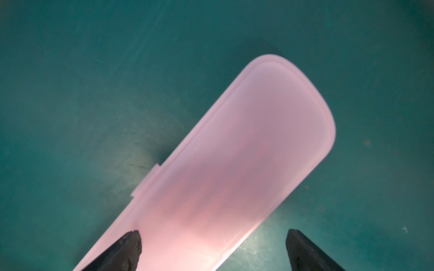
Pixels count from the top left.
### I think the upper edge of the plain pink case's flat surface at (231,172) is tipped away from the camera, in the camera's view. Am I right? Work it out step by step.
Normal (right, down, forward): (0.10, 0.11, -0.99)
Result: No

